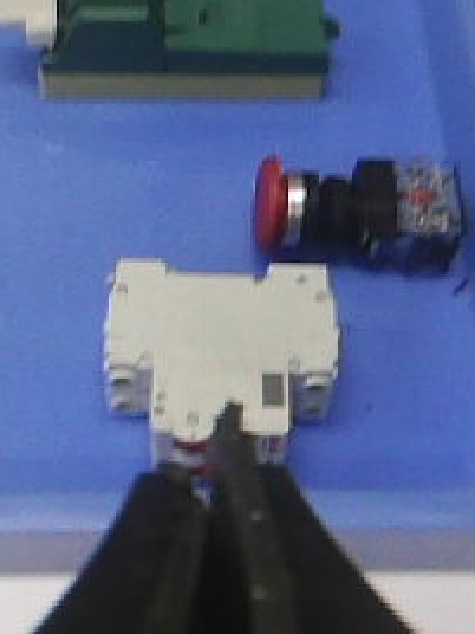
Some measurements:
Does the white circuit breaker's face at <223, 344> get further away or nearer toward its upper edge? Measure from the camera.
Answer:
further away
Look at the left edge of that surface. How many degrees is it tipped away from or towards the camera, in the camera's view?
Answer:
3 deg towards
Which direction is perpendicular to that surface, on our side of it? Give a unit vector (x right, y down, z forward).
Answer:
[0.05, -0.53, -0.84]
